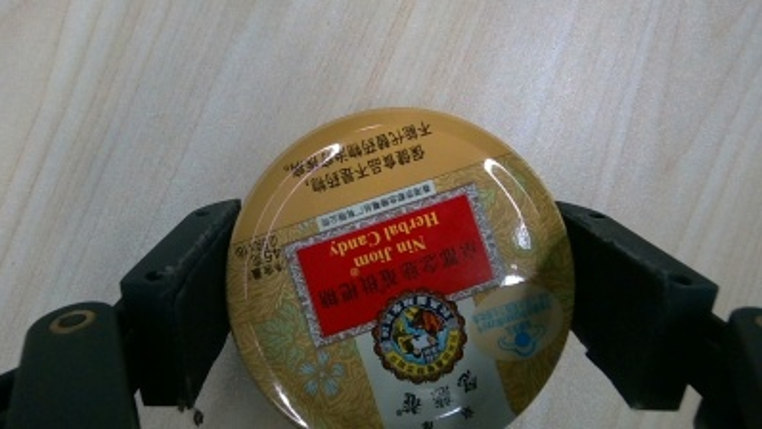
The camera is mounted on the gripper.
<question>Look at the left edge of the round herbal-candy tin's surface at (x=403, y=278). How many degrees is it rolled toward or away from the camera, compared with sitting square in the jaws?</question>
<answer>toward by 2 degrees</answer>
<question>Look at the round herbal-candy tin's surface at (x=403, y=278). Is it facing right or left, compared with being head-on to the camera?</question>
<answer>right</answer>
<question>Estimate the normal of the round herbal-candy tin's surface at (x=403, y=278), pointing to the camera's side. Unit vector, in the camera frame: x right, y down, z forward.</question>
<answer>x=0.10, y=-0.04, z=-0.99</answer>
